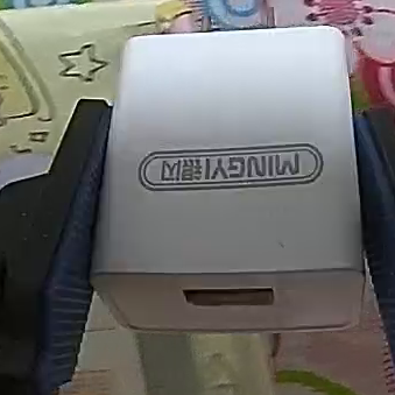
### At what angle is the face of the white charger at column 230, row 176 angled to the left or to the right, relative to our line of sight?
Left by 8°.

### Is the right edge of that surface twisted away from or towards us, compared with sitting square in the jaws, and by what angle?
Towards by 8°.

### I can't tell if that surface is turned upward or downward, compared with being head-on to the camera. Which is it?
Up.

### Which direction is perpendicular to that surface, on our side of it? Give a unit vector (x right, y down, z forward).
[-0.16, -0.41, -0.90]

